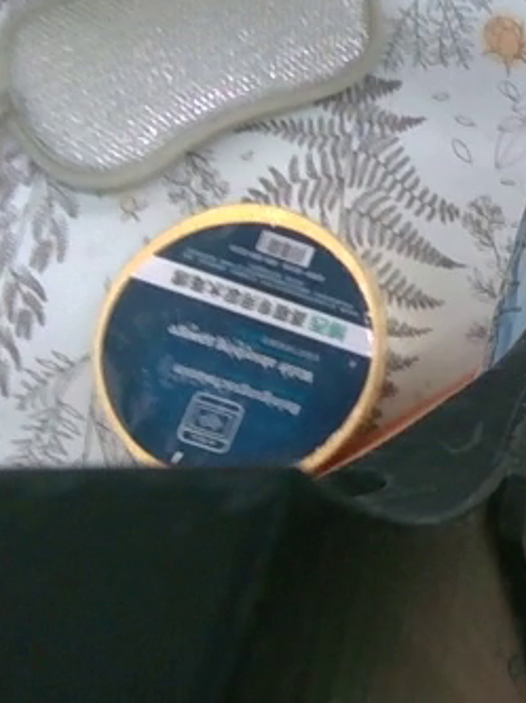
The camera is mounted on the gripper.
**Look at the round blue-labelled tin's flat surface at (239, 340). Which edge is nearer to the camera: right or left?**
right

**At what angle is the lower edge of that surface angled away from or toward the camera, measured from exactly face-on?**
1° toward

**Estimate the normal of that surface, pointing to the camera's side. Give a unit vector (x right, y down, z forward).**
[-0.22, -0.01, -0.97]

